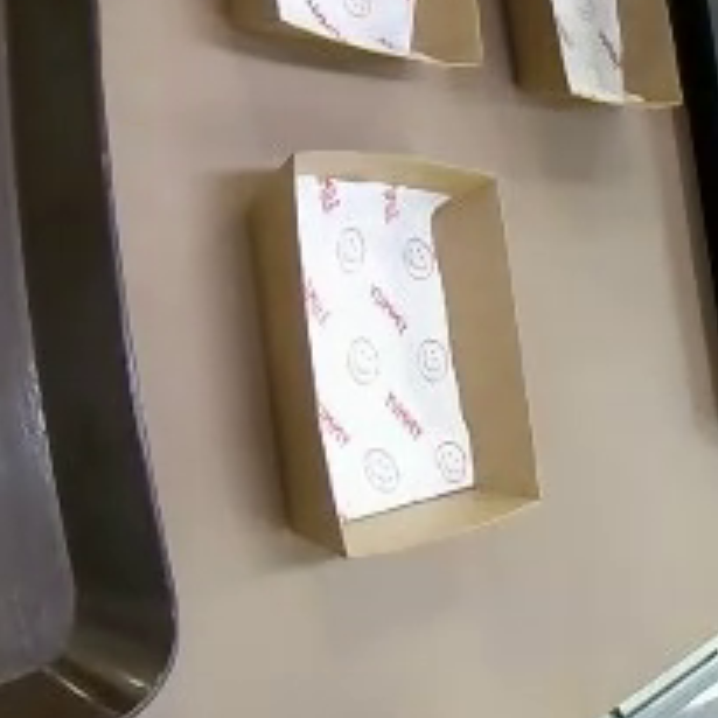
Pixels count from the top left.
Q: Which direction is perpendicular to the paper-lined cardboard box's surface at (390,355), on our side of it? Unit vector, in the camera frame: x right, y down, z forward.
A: x=0.74, y=-0.14, z=-0.65
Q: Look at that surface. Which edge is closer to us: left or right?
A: The left edge
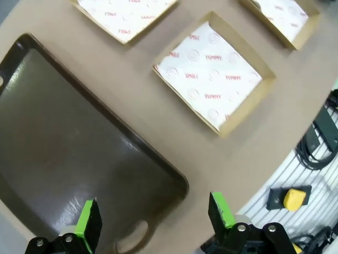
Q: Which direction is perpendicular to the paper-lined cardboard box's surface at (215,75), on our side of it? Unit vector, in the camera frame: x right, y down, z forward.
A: x=0.06, y=0.07, z=-1.00
